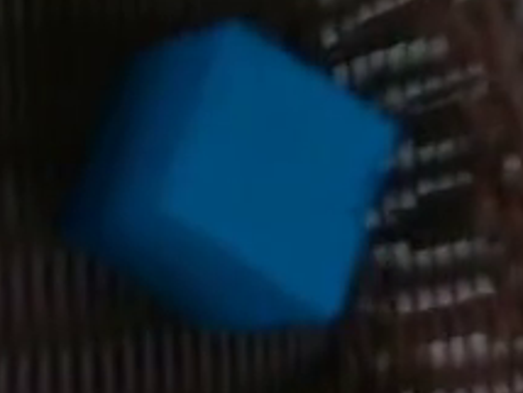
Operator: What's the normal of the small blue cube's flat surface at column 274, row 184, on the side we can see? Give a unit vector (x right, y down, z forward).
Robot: x=0.54, y=-0.13, z=-0.83
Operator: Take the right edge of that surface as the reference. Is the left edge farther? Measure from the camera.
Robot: no
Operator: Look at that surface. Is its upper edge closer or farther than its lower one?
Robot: farther
